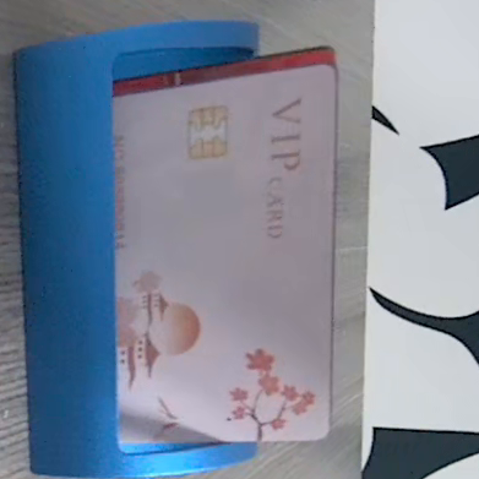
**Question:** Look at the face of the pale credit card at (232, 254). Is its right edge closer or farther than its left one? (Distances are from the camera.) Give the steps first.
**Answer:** Normal (right, down, forward): [0.18, -0.02, -0.98]
Result: farther

